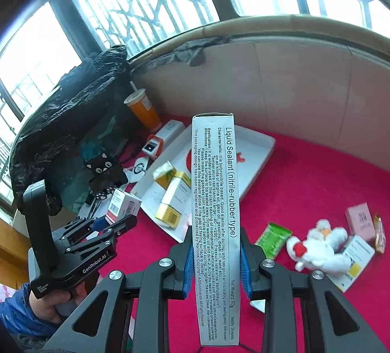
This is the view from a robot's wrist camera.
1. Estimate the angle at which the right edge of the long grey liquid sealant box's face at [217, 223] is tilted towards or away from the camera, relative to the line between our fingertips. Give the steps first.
Normal (right, down, forward): [-0.15, -0.20, -0.97]
Line between the fingertips: [0.99, 0.00, -0.12]
Result: 2° towards the camera
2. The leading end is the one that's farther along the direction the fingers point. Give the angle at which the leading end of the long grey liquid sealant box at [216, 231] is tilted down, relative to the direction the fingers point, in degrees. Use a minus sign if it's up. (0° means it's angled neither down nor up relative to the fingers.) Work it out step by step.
Ends: upper [213, 113]; lower [219, 346]
Axis, lower to upper (right, down, forward): [-0.01, -0.98, 0.20]
Fingers: [0.11, -0.20, 0.97]
Result: -67
